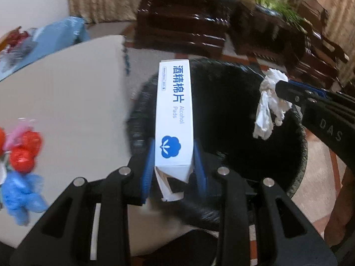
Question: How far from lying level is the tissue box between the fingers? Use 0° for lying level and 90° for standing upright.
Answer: 19 degrees

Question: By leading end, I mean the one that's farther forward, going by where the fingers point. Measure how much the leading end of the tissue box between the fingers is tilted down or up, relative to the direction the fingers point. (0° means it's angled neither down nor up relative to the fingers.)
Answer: Up by 54 degrees

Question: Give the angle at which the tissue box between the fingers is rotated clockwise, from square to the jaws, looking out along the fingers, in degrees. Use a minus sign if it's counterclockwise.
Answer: 1

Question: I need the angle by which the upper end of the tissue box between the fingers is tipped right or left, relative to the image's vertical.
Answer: Right by 1 degree

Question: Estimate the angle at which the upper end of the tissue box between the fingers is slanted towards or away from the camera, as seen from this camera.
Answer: Away by 14 degrees

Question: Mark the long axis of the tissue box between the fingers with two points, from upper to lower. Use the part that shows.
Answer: (174, 59) and (171, 200)

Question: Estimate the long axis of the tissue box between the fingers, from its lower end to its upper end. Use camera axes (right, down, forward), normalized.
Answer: x=0.01, y=-0.98, z=0.18

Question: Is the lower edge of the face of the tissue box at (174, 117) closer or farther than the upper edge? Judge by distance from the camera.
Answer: Closer

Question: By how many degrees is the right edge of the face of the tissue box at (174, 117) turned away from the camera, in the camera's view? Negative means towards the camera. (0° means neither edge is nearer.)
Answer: -2

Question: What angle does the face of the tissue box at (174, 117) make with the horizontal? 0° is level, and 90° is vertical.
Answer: 19 degrees

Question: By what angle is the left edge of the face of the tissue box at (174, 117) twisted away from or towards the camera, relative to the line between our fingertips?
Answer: Away by 3 degrees

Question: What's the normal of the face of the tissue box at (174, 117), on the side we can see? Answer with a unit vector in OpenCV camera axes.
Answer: x=-0.02, y=-0.21, z=-0.98

